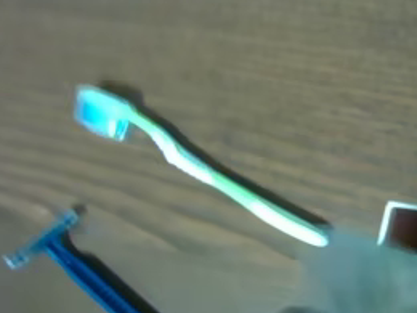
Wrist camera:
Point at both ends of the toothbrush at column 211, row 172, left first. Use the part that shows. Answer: column 78, row 88 and column 326, row 244
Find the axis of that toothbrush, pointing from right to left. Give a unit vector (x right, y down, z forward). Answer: (-0.73, -0.49, 0.47)
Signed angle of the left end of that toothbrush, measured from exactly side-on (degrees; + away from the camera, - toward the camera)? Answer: 29
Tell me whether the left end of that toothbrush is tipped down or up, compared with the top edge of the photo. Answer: up
